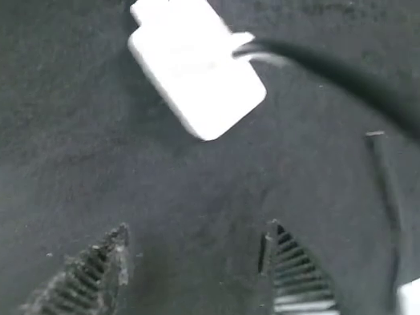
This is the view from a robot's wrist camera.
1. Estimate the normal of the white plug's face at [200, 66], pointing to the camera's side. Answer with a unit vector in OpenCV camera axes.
x=0.40, y=0.15, z=-0.90
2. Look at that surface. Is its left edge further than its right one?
nope
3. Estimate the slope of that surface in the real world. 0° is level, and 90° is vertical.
3°
